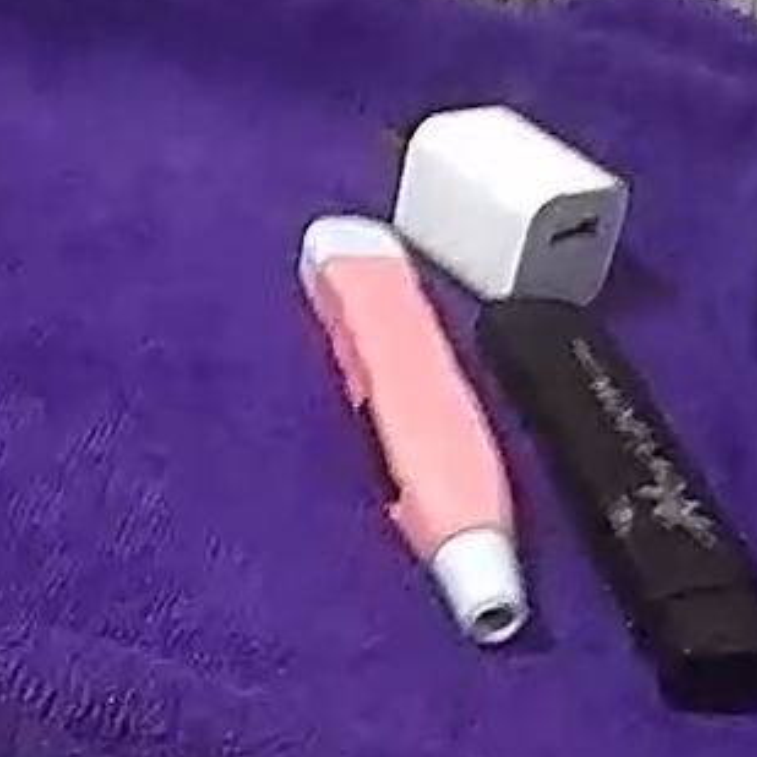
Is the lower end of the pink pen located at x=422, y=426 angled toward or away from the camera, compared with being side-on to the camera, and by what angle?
Toward the camera by 49 degrees.
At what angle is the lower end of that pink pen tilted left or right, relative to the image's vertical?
Right by 20 degrees.
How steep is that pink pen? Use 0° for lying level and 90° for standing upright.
5 degrees.
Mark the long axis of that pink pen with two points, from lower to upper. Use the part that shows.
x=496, y=645 and x=336, y=212
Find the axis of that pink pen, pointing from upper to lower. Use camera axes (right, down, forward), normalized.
(0.21, 0.62, -0.76)
